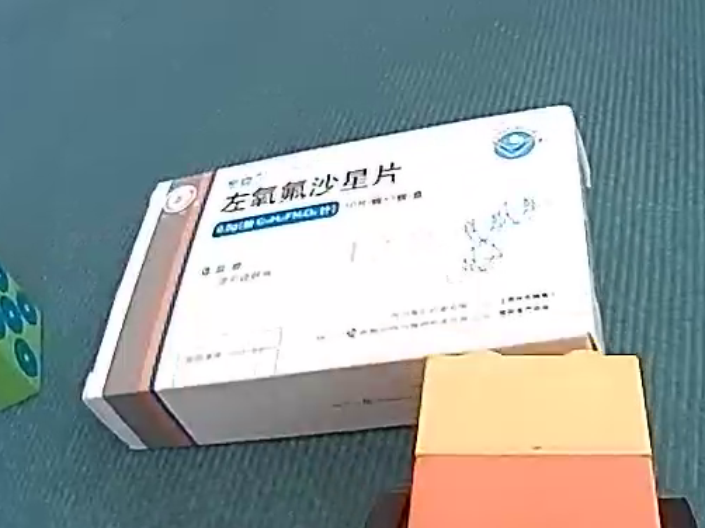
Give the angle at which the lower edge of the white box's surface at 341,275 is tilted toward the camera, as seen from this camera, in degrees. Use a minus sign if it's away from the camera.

43

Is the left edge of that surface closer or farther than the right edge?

farther

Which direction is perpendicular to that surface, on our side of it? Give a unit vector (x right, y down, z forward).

(-0.32, -0.65, -0.69)

